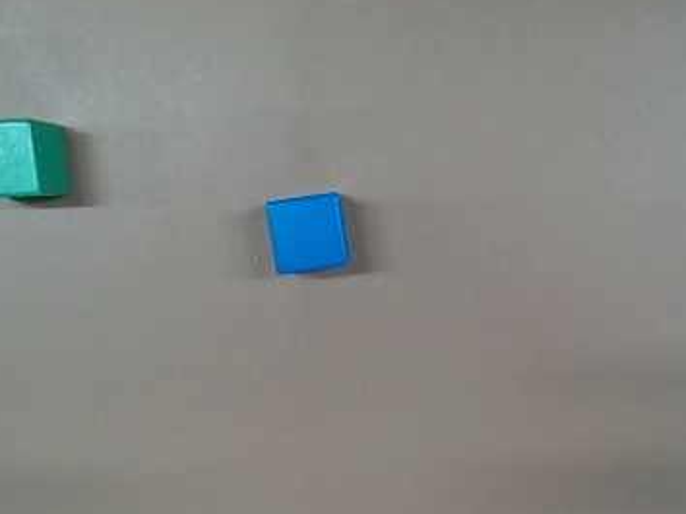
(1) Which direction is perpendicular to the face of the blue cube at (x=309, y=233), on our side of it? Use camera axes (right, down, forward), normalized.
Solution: (-0.08, 0.04, -1.00)
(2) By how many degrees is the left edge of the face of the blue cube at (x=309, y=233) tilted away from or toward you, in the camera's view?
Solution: away by 7°
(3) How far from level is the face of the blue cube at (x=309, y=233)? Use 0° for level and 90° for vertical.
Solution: 1°
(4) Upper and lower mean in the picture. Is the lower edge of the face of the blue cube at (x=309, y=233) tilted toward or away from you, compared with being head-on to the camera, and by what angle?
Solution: 0°
